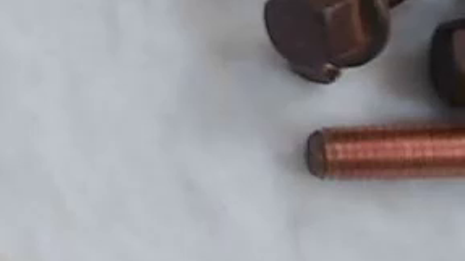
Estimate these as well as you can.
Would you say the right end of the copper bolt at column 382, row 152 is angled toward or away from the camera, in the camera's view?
Away.
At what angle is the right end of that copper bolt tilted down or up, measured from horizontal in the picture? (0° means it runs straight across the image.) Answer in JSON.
{"direction": "none", "degrees": 0}
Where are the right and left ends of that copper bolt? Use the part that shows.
column 464, row 152 and column 306, row 153
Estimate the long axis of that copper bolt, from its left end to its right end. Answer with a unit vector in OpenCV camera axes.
x=0.99, y=-0.01, z=0.11
